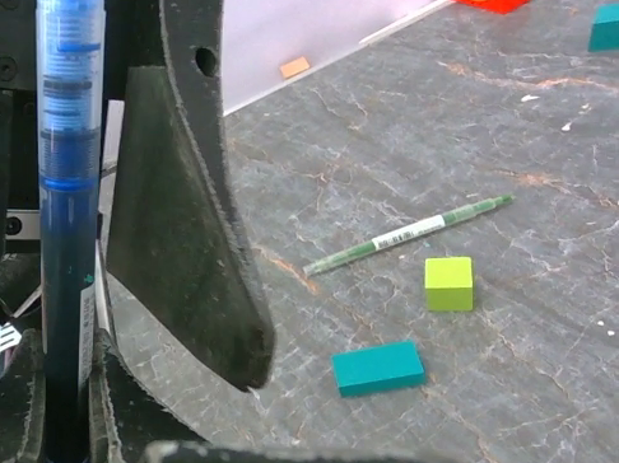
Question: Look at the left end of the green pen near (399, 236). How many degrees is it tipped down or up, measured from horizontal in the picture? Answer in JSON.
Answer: {"direction": "down", "degrees": 20}

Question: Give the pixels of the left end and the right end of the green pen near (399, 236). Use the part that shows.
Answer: (304, 271) and (511, 195)

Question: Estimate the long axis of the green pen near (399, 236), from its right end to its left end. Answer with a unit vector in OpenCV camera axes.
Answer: [-0.93, 0.37, -0.06]

